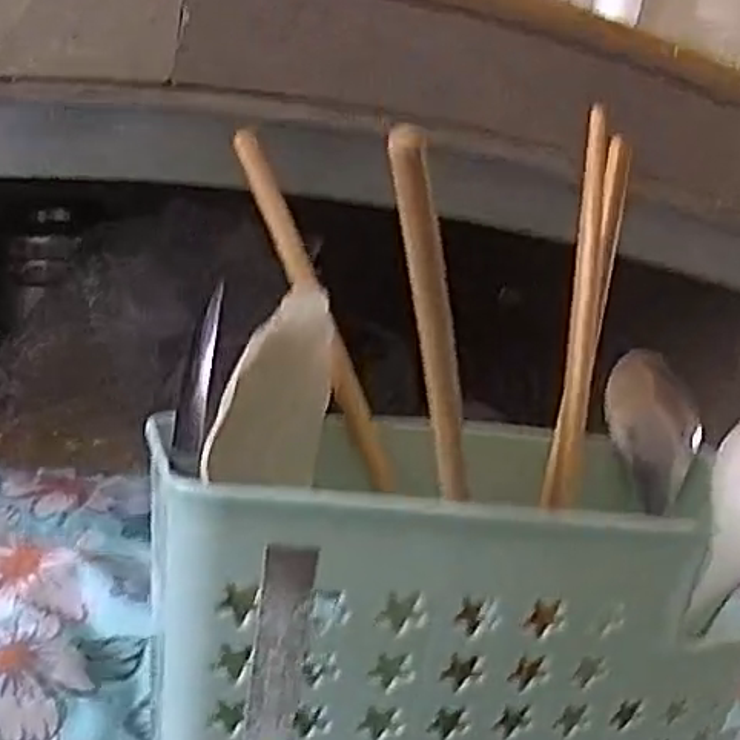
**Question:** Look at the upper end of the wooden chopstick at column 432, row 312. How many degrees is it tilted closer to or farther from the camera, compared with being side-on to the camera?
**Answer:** 37° closer

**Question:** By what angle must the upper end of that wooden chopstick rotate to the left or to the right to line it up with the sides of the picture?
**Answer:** turn it 8° right

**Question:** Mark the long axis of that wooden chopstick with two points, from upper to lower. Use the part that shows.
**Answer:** column 403, row 126 and column 455, row 501

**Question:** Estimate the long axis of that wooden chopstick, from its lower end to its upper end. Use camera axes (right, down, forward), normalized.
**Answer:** x=-0.14, y=-0.77, z=-0.62

